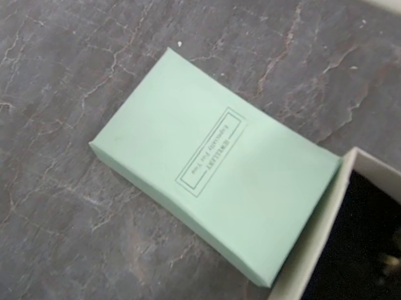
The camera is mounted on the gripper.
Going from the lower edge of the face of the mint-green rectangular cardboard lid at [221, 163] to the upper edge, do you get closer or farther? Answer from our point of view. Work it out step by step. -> Normal (right, down, forward): (0.01, -0.31, -0.95)
Result: Farther.
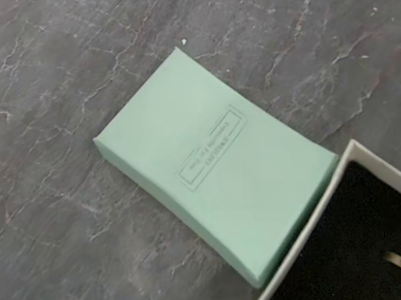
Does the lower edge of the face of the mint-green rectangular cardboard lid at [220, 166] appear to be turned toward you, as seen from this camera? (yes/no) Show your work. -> Normal (right, down, forward): (-0.13, -0.36, -0.92)
Result: Yes.
